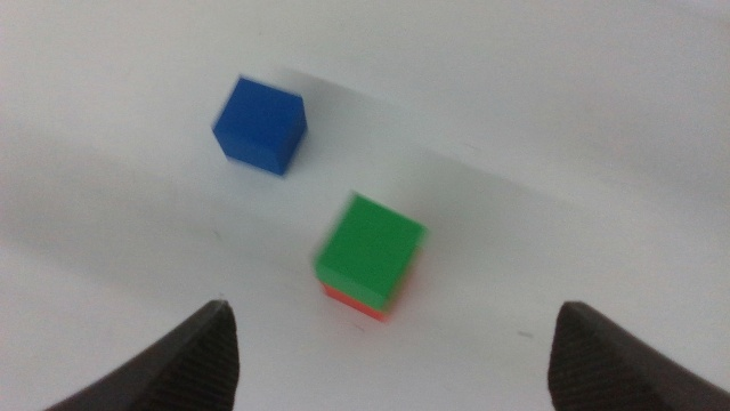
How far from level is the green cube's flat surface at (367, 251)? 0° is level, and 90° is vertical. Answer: 7 degrees
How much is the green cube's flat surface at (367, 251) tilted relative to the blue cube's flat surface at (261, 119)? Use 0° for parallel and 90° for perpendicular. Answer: 7 degrees
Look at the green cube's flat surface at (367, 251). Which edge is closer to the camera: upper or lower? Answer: The lower edge
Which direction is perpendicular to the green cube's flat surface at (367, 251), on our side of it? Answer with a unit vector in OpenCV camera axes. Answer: [0.00, -0.26, -0.96]
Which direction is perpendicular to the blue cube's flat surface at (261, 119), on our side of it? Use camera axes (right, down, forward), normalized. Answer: [0.08, -0.34, -0.94]
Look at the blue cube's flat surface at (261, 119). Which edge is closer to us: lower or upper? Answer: The lower edge
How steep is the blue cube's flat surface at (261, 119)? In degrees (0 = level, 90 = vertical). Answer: 1 degree
